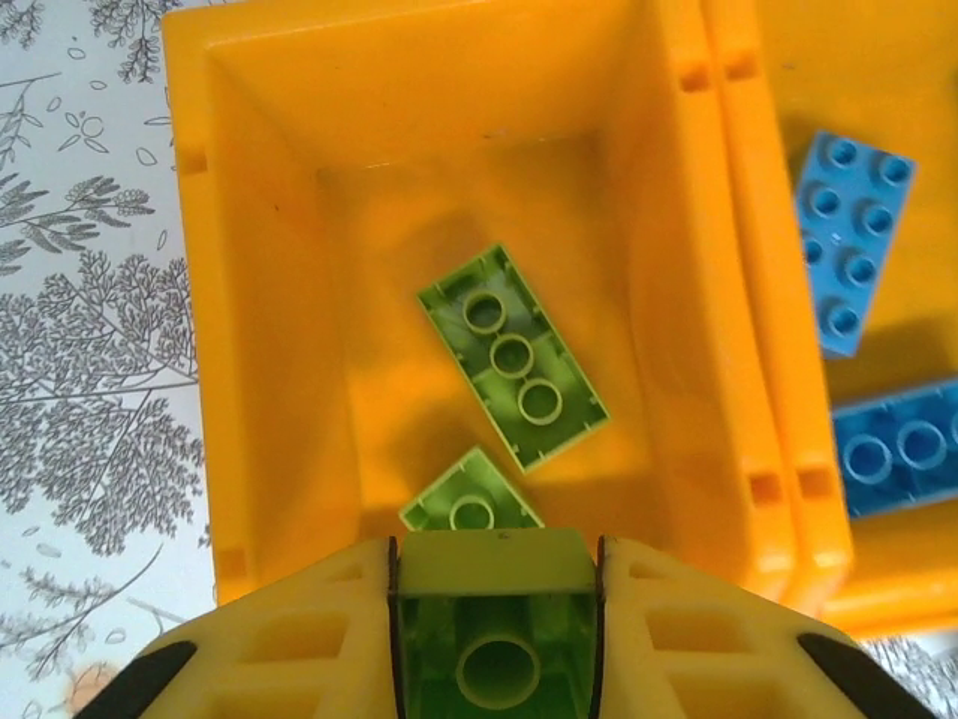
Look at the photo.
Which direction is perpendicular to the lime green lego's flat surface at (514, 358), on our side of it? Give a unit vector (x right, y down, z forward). x=-0.08, y=-0.09, z=-0.99
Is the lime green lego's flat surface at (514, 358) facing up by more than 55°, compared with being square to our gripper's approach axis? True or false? False.
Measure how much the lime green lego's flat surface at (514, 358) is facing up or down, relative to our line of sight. Up by 5°.
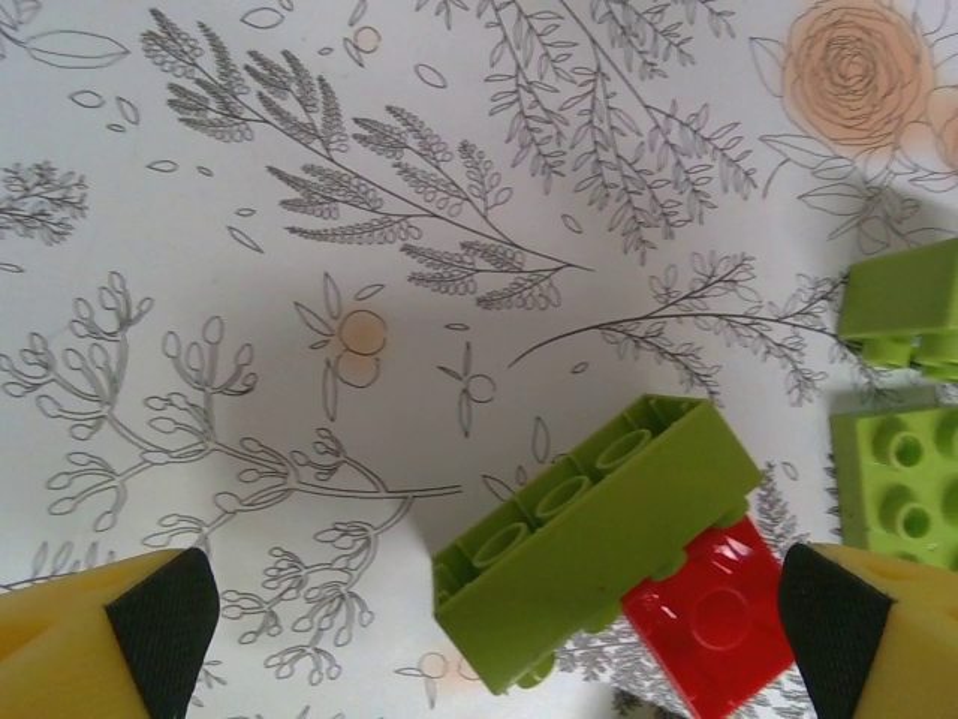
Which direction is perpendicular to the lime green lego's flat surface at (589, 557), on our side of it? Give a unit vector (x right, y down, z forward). x=0.06, y=0.03, z=-1.00
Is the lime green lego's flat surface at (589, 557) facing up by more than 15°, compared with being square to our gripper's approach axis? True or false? True.
